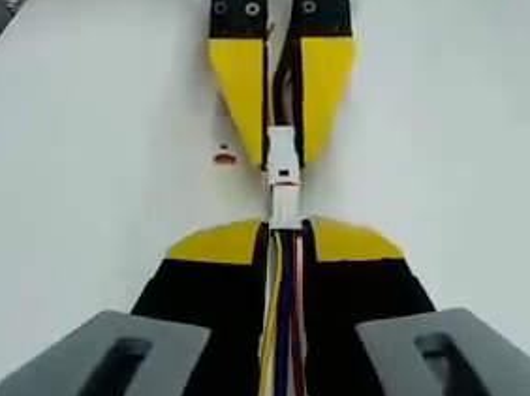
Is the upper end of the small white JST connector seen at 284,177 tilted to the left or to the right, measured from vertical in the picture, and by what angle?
To the left by 3°.

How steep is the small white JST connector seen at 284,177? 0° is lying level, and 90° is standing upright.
18°.

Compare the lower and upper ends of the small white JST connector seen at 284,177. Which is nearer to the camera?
The lower end.

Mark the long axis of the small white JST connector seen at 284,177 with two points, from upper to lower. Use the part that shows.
281,126 and 286,229

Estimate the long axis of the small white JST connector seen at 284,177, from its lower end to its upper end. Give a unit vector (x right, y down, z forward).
(-0.03, -0.99, 0.17)

